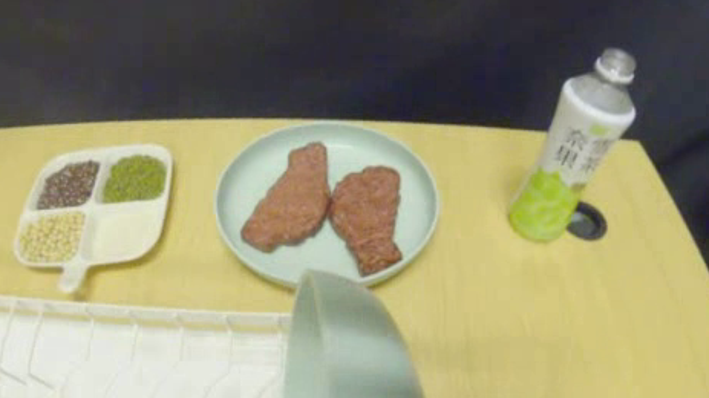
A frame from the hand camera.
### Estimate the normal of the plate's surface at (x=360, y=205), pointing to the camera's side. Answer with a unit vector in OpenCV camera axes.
x=0.03, y=-0.68, z=-0.74

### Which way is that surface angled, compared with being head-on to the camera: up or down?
up

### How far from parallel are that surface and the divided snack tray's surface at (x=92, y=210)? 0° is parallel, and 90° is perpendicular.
3 degrees

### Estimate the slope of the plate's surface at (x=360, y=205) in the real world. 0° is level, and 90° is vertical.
3 degrees

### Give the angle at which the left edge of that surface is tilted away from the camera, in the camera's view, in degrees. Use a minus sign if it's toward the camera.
-3

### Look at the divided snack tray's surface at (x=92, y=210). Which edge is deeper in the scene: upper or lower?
the upper edge

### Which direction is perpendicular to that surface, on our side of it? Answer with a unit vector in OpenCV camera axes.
x=0.08, y=-0.69, z=-0.72

